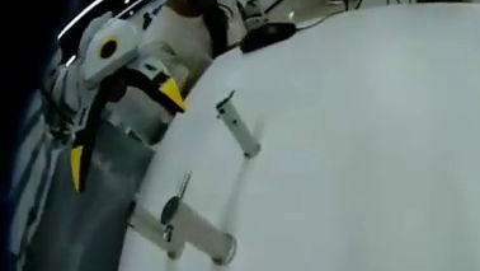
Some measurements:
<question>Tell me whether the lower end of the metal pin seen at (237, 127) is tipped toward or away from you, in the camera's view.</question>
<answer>Away.</answer>
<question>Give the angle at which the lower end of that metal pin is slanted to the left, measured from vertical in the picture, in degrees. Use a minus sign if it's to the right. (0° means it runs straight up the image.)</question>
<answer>-33</answer>
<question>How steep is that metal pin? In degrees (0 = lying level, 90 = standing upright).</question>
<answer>88 degrees.</answer>
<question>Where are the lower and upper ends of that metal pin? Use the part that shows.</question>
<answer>(255, 154) and (220, 100)</answer>
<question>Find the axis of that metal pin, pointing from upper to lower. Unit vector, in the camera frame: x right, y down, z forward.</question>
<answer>[0.51, 0.68, 0.53]</answer>
